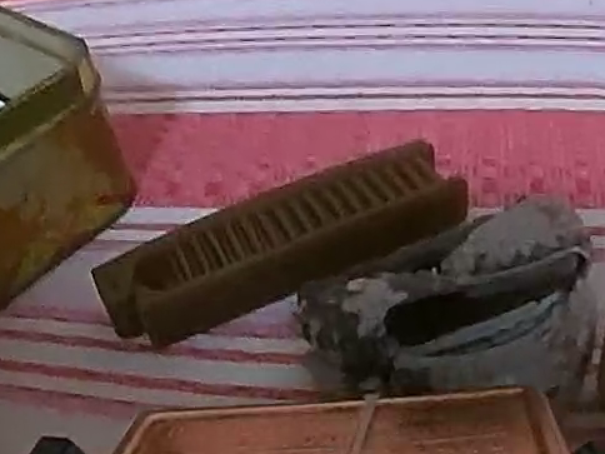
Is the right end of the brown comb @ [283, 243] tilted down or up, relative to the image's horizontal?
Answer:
up
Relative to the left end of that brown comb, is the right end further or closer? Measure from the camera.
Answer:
further
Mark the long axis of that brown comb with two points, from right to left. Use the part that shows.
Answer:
[460, 168] and [107, 318]
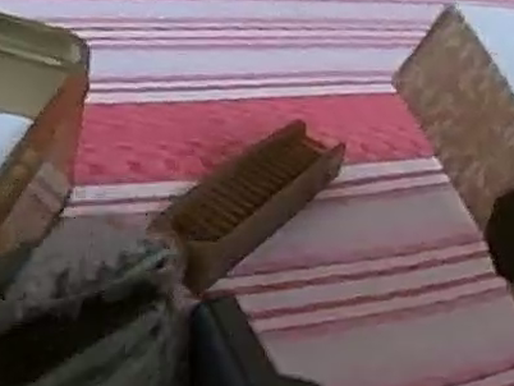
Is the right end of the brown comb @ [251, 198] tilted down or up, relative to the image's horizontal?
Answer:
up
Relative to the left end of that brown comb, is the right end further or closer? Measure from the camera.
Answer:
further
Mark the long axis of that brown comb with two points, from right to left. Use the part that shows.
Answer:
[332, 134] and [168, 261]
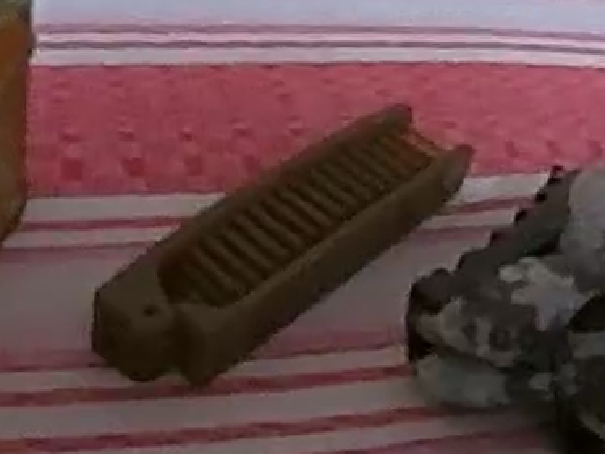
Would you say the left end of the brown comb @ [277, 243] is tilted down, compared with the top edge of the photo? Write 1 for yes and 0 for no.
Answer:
1
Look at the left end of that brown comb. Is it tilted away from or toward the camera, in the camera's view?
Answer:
toward the camera
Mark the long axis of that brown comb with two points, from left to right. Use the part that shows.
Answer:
[104, 363] and [449, 121]
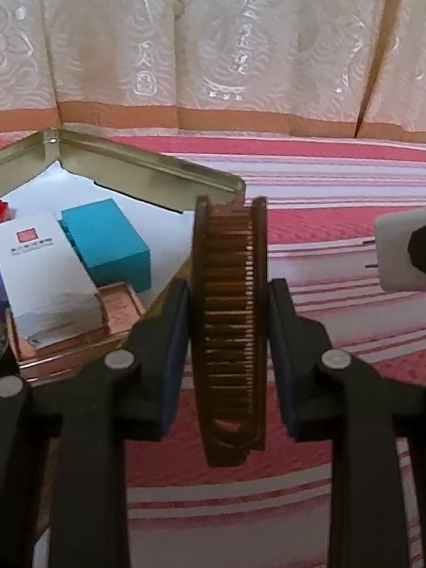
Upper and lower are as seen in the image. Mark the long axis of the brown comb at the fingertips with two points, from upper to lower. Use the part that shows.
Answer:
[227, 198] and [233, 467]
